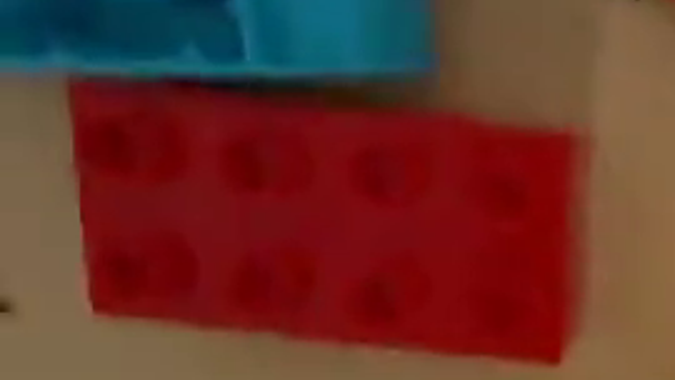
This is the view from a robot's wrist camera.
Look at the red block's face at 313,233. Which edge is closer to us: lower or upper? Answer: the upper edge
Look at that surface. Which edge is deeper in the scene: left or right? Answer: the left edge
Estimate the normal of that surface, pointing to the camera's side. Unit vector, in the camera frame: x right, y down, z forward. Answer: x=-0.36, y=0.13, z=-0.92
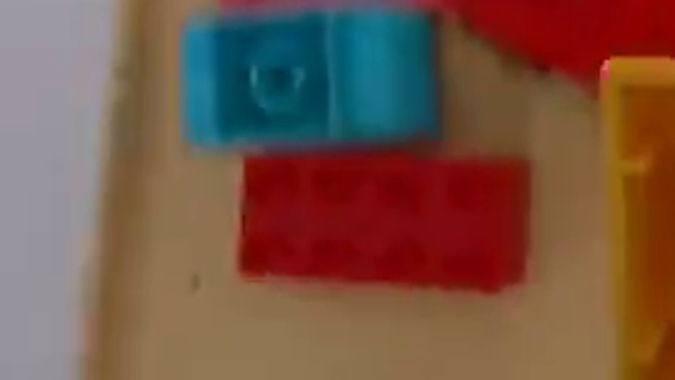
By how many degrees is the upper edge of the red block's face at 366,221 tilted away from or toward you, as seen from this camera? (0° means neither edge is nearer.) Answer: toward me by 6°
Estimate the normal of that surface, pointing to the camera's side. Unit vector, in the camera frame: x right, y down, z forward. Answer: x=-0.50, y=0.06, z=-0.86
